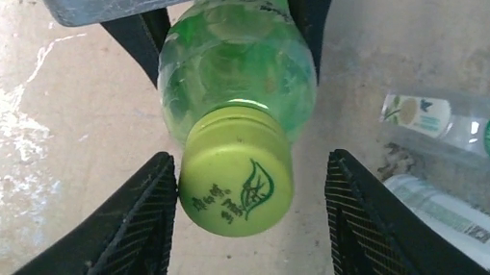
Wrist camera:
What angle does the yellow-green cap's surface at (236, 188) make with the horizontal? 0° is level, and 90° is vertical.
25°
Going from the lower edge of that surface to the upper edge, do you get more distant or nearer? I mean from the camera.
Nearer
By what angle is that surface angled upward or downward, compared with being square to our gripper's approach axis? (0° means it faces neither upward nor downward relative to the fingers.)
Up by 10°
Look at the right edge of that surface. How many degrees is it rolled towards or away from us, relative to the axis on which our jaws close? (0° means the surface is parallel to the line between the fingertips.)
Away by 2°
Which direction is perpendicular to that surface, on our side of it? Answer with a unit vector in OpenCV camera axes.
x=0.01, y=0.53, z=-0.85
